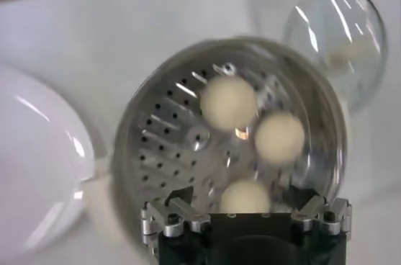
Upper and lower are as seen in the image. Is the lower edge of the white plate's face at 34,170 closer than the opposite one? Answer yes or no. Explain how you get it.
Normal (right, down, forward): x=0.16, y=0.14, z=-0.98
Result: no
